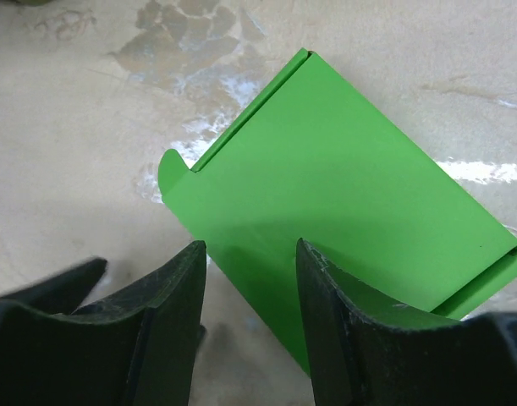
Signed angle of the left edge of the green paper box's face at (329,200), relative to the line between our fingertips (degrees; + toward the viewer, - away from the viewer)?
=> -18
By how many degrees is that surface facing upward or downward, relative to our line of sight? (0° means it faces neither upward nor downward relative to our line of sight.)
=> upward by 2°
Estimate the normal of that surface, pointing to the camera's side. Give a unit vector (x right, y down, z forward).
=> [-0.29, -0.03, -0.96]
